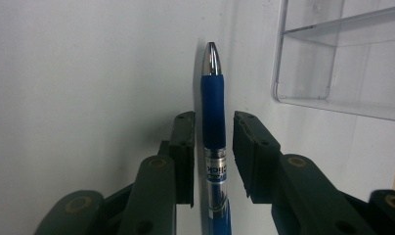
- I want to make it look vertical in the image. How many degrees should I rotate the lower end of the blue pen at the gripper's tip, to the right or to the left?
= Turn it 3 degrees to the left
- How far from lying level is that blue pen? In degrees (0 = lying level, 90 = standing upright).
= 5 degrees
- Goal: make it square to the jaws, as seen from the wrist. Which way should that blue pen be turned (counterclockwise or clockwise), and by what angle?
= Turn it 4 degrees clockwise
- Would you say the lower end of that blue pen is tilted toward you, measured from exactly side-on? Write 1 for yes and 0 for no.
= 0
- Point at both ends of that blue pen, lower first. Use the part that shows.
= x=219, y=234 and x=209, y=42
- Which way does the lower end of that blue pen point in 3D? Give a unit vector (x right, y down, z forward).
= x=0.06, y=0.99, z=0.12
